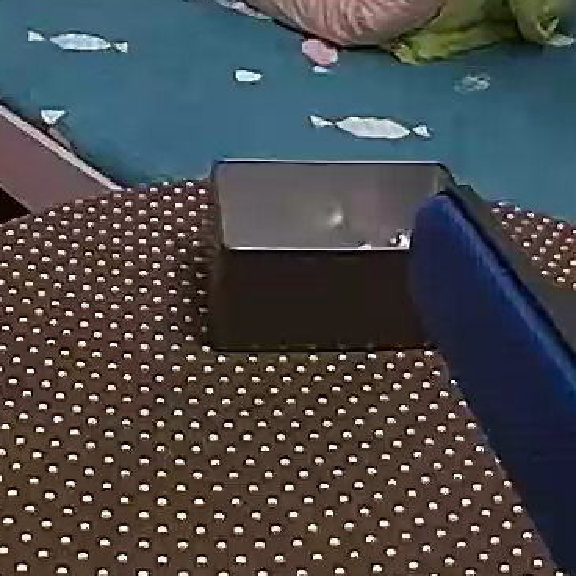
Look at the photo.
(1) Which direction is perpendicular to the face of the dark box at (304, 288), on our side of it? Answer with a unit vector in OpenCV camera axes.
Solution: (0.14, 0.59, -0.79)
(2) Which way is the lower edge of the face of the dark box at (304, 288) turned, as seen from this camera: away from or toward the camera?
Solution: Away.
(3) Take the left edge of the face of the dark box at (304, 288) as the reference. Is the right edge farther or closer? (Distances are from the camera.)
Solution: Farther.
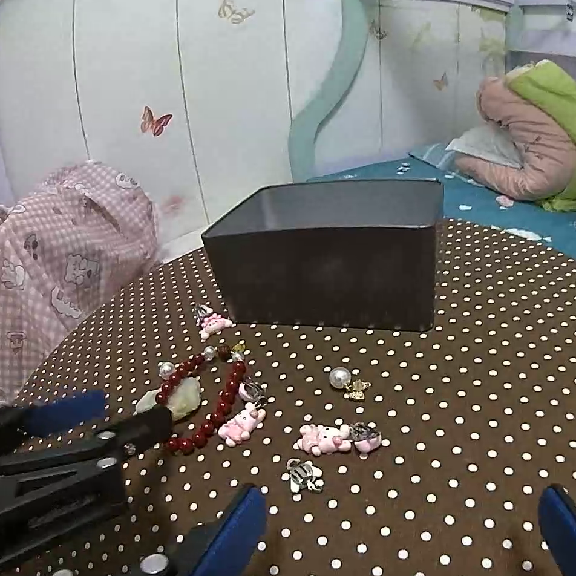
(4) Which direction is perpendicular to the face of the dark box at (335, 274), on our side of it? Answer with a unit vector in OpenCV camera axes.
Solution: (-0.37, 0.55, -0.75)
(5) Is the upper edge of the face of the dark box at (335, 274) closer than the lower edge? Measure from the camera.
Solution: Yes.
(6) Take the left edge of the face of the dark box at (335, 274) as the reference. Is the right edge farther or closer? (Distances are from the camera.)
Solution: Closer.
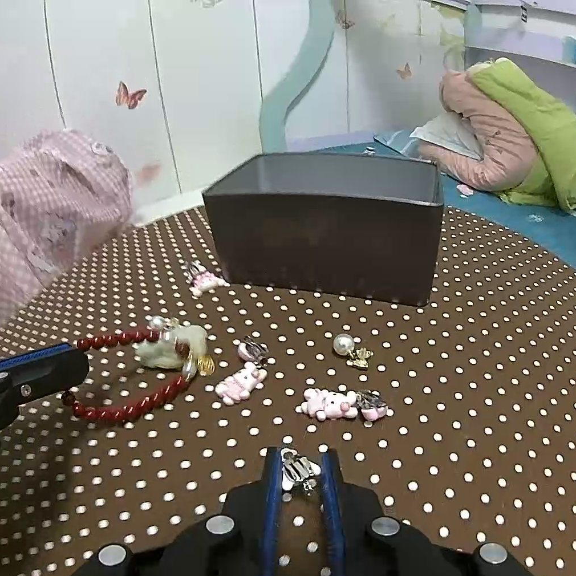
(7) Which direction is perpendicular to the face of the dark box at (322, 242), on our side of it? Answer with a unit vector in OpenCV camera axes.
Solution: (-0.32, 0.58, -0.74)
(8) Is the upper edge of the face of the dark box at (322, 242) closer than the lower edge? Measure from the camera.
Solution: Yes.
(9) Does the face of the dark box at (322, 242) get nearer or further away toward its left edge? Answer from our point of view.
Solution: Further away.
